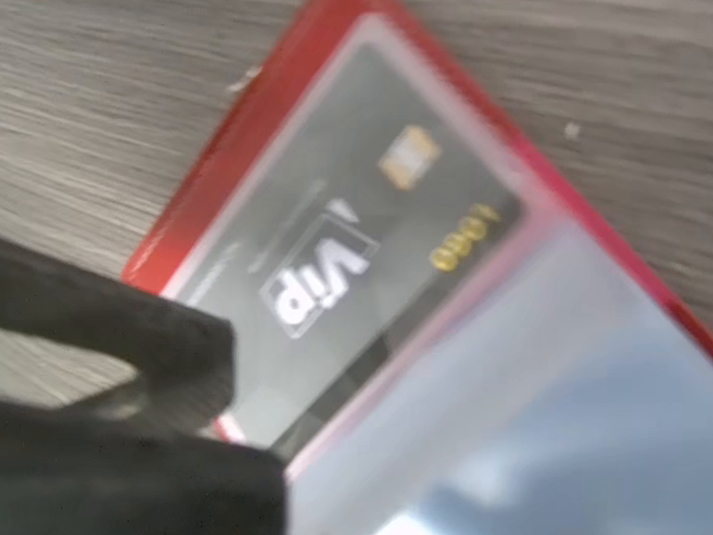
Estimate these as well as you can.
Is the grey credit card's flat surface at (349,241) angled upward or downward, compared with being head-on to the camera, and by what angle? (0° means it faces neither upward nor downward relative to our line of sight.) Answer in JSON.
{"direction": "up", "degrees": 3}

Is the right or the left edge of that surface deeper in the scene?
left

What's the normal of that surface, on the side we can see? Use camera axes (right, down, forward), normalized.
(-0.48, 0.00, -0.88)

